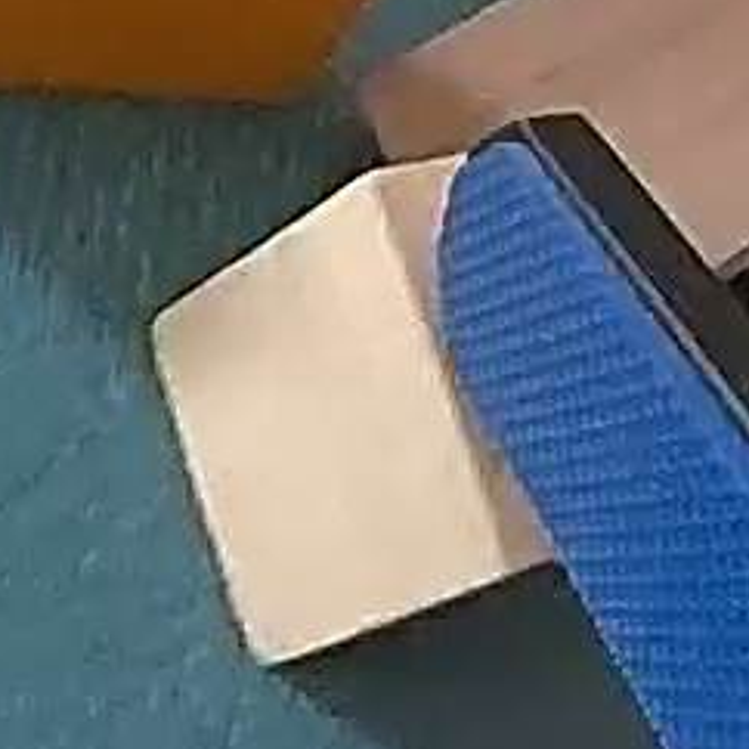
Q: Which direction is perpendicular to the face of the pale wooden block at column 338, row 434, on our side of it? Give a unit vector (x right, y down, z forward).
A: x=-0.70, y=0.17, z=-0.70
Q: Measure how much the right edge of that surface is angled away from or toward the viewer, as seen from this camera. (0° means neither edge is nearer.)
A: 46° toward the viewer.
